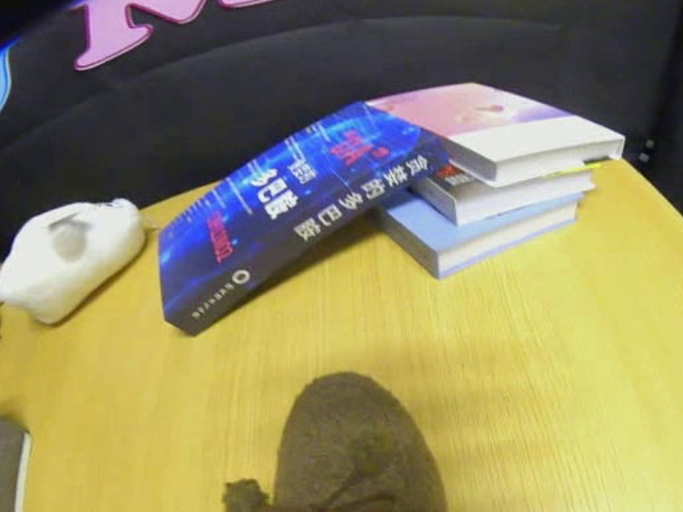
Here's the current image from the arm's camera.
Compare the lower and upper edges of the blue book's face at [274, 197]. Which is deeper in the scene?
The upper edge.
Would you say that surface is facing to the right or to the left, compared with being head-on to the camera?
To the left.
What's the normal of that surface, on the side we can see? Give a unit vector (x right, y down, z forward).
x=-0.47, y=-0.61, z=-0.64
